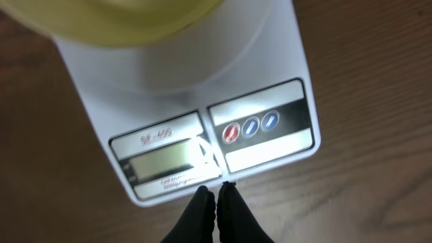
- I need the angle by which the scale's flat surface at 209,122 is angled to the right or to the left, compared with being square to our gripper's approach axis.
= 3 degrees to the right.
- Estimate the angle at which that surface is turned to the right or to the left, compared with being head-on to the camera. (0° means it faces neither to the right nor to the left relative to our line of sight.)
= 1 degree to the right.
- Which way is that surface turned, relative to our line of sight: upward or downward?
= Downward.
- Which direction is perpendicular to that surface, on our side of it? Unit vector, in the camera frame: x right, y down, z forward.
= x=0.05, y=0.27, z=-0.96
